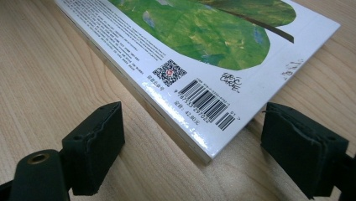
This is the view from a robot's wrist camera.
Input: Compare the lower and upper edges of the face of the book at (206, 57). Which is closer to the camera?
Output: Lower
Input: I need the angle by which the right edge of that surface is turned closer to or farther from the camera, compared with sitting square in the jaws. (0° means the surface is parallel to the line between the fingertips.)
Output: 3 deg closer
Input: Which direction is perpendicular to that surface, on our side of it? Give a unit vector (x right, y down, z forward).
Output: x=-0.04, y=-0.46, z=-0.89
